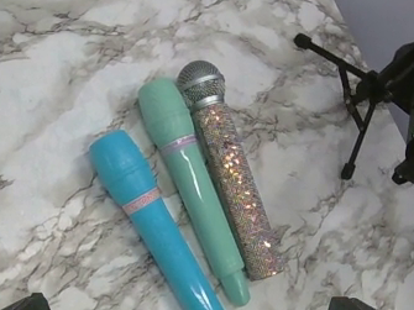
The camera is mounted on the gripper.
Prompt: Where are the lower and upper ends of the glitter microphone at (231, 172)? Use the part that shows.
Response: (269, 276) and (192, 62)

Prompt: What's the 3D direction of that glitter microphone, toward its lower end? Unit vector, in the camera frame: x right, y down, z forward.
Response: (0.34, 0.93, -0.12)

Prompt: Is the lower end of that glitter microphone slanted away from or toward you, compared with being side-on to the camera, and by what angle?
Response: 4° toward

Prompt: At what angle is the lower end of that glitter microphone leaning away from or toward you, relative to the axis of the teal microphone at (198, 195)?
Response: 3° toward

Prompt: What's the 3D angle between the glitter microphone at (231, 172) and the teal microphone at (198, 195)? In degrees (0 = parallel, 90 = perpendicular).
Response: 4°

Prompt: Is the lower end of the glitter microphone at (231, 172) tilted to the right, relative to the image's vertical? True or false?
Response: true

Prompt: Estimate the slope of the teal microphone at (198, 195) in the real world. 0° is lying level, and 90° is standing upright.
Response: 4°

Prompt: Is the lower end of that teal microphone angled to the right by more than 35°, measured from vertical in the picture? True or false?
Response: false

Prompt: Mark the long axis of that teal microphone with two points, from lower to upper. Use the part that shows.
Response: (243, 304) and (151, 81)

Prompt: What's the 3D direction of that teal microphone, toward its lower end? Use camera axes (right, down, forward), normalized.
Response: (0.38, 0.92, -0.07)

